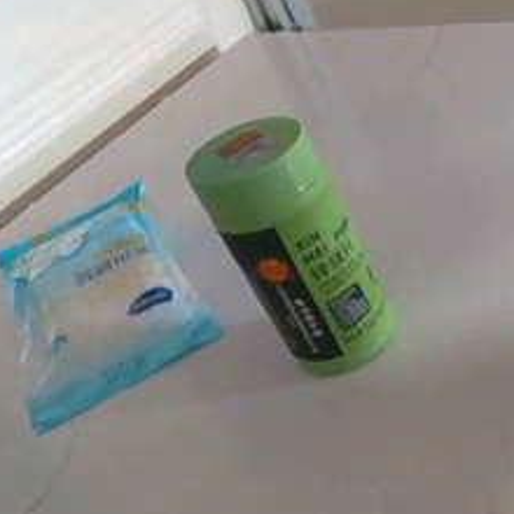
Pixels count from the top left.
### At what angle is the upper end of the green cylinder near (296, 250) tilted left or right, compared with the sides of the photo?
Left by 29 degrees.

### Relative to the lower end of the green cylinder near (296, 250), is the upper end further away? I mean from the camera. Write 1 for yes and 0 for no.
0

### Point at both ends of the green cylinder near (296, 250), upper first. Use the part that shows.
(229, 130) and (359, 365)

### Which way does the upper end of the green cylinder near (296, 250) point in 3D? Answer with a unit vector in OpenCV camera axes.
x=-0.43, y=-0.78, z=-0.45

